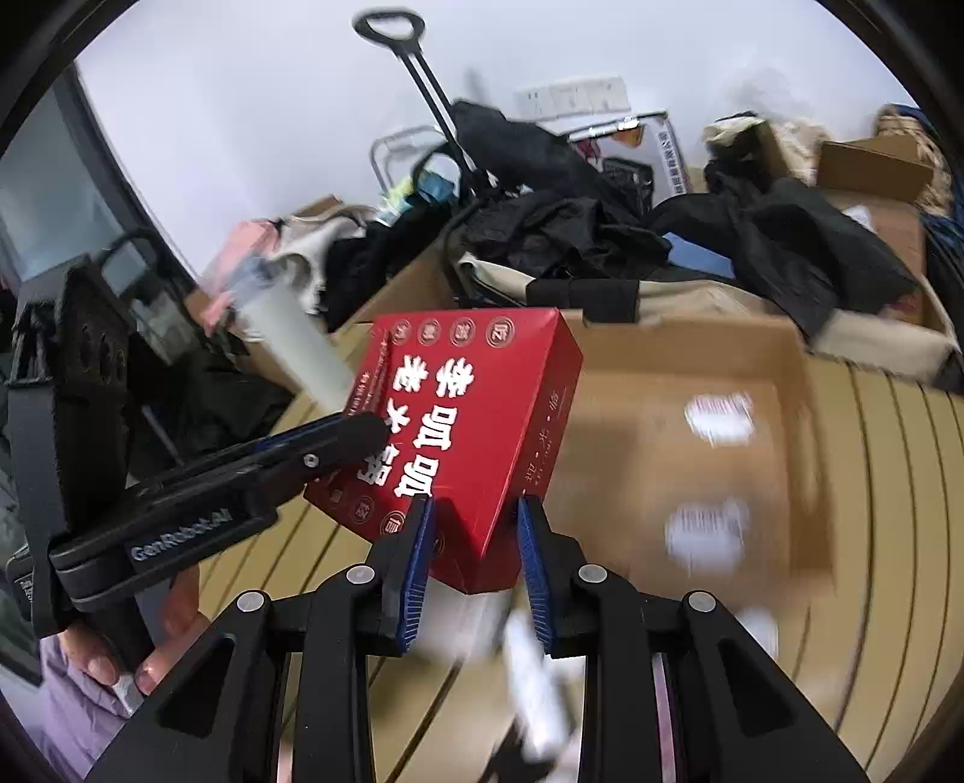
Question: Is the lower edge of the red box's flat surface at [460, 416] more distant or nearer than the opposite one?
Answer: nearer

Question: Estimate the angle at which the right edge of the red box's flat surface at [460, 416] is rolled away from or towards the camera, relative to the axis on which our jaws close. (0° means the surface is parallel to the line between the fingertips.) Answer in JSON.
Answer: {"direction": "towards", "degrees": 31}

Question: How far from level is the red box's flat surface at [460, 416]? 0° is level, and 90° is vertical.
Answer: 19°

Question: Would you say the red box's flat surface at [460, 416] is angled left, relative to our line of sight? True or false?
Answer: true

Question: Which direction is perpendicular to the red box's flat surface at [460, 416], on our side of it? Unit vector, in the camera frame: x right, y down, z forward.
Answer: [-0.51, -0.36, -0.78]

